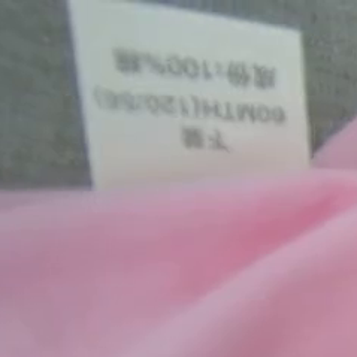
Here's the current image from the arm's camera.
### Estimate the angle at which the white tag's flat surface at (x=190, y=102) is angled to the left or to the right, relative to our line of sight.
5° right

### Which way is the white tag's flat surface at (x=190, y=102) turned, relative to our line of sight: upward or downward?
up

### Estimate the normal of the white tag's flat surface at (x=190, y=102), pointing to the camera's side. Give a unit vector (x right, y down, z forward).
x=0.04, y=-0.45, z=-0.89

